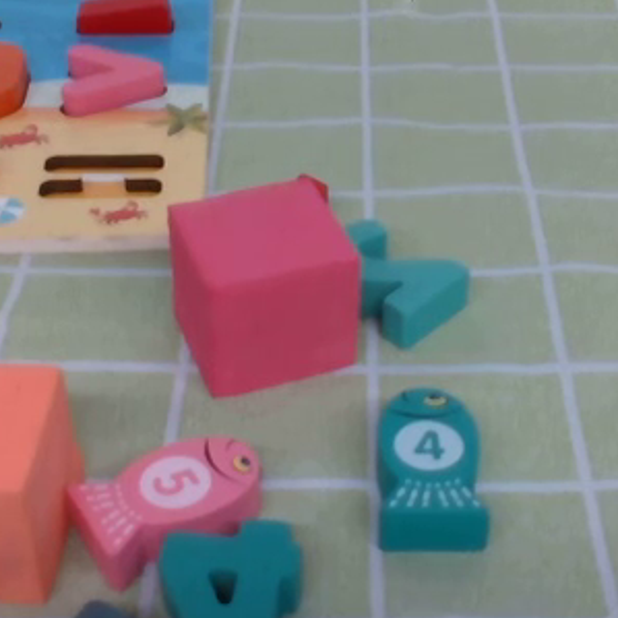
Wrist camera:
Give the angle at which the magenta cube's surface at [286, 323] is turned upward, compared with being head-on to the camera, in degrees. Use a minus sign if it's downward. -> -44
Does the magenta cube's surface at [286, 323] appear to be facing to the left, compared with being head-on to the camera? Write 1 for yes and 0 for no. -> 0
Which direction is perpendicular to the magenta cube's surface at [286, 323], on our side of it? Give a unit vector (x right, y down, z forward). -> x=0.34, y=0.65, z=-0.68
